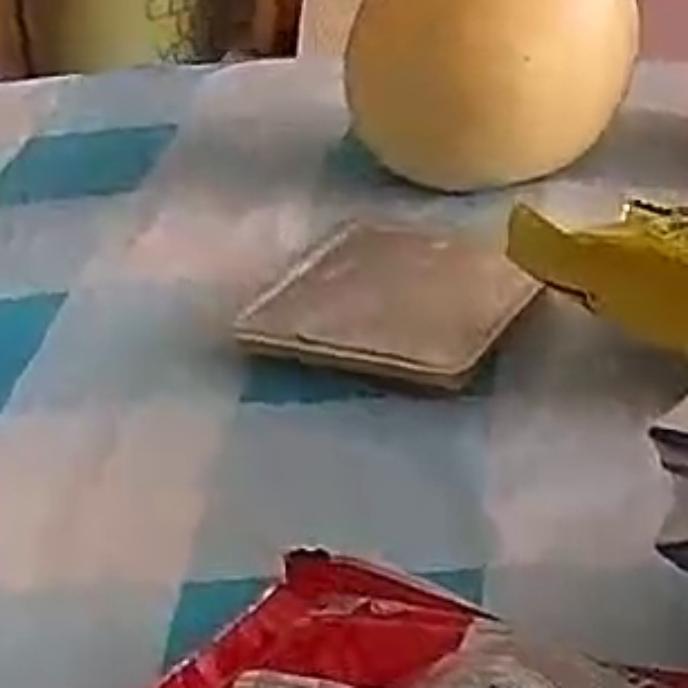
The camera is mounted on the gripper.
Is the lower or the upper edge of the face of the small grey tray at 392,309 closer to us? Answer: lower
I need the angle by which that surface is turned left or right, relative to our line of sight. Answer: 5 deg left
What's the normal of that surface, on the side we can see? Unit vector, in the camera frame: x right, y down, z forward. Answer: (-0.07, -0.86, -0.50)
